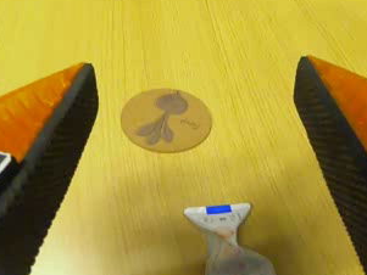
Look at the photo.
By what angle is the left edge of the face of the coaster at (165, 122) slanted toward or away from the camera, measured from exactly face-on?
Toward by 2 deg

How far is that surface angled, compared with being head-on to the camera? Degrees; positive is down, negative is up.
-27

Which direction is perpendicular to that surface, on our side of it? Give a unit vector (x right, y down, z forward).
(0.06, -0.42, -0.91)

